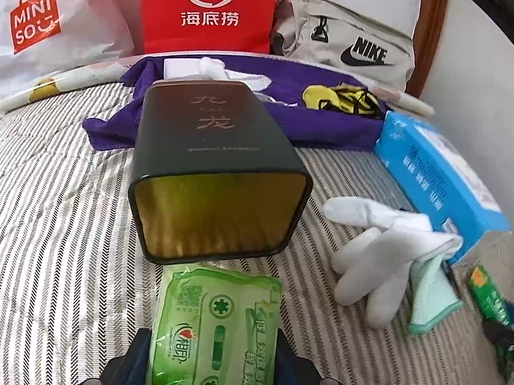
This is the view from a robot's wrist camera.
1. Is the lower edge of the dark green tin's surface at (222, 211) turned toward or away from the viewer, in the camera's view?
Away.
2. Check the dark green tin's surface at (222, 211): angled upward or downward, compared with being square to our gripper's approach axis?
Down.
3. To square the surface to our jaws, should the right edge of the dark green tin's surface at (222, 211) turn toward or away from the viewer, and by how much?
Turn it 7 degrees toward the viewer.
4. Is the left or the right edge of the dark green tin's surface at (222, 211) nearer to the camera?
Left.
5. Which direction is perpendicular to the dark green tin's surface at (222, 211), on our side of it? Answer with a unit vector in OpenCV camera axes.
(0.24, 0.67, -0.70)
